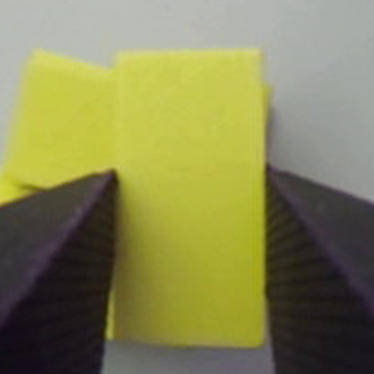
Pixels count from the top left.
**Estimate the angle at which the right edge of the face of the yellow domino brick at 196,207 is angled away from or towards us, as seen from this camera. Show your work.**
Normal (right, down, forward): (-0.11, 0.03, -0.99)
Result: 6° towards us

